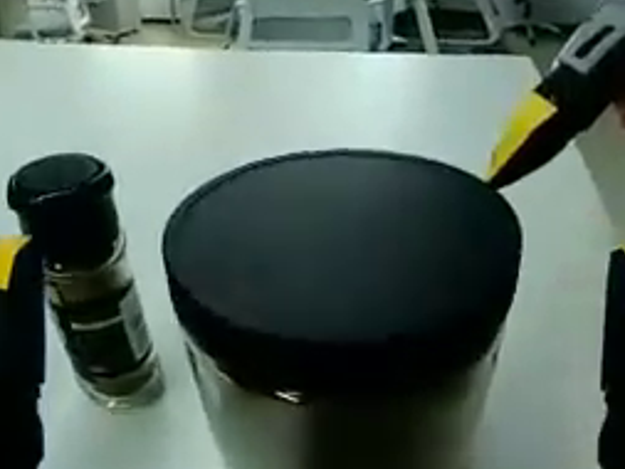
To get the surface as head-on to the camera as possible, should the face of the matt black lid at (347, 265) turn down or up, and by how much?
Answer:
turn it 49° down
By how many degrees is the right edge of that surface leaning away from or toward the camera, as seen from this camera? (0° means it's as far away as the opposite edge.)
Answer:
0°
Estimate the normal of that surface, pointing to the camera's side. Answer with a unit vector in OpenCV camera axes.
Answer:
(-0.03, -0.79, -0.61)
